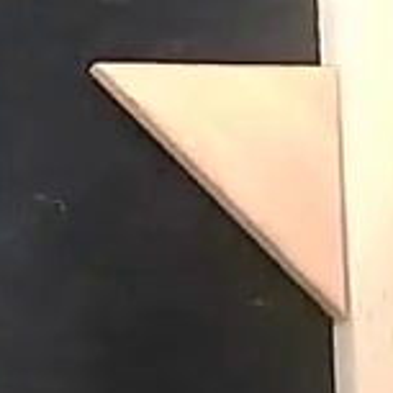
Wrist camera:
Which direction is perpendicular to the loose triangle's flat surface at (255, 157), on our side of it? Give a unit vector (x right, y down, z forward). (0.22, -0.04, -0.98)
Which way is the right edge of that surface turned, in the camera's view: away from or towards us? Away from us.
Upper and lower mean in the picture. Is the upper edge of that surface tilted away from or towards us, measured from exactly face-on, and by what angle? 4 deg away from us.
